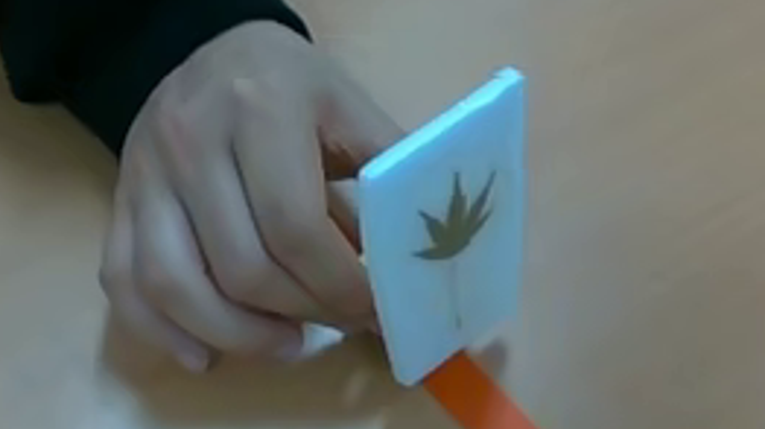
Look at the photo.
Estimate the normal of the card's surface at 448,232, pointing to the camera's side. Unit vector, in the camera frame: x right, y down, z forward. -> x=0.69, y=0.44, z=-0.57
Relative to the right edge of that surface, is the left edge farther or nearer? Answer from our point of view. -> Nearer.
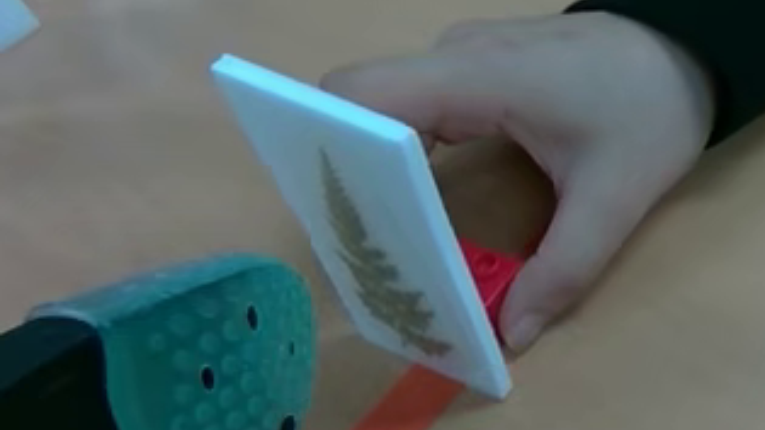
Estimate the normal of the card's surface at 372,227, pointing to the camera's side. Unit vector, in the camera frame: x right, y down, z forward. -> x=-0.62, y=0.68, z=-0.40
